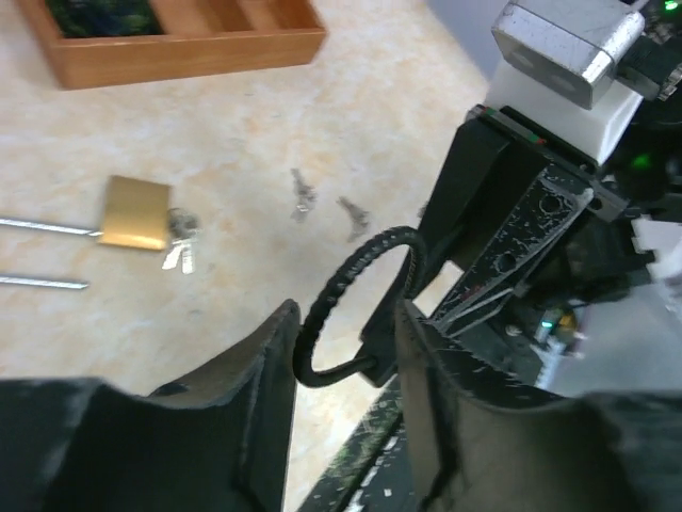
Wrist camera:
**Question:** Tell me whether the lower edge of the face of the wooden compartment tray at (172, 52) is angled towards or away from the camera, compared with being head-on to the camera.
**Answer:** away from the camera

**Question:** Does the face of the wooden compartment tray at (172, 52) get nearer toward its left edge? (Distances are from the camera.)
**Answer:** yes

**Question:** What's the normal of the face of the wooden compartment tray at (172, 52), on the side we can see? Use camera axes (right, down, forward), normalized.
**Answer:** x=0.48, y=0.88, z=-0.08

